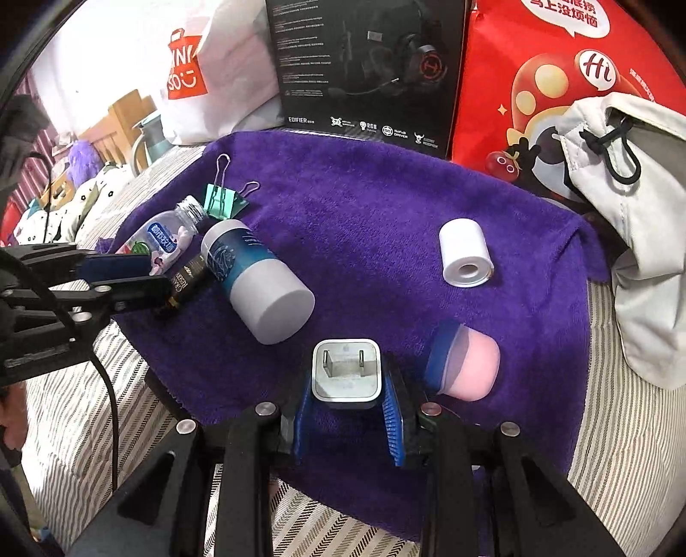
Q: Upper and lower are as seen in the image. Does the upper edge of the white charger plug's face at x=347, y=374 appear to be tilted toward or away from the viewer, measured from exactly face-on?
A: Away from the viewer.
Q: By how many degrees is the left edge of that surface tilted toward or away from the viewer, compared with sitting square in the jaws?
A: Away from the viewer by 7°.
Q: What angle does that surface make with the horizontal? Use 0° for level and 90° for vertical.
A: 9°.
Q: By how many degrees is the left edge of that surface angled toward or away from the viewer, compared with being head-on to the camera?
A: Away from the viewer by 7°.
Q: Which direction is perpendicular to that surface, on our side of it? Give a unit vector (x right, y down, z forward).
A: (-0.12, -0.68, -0.73)
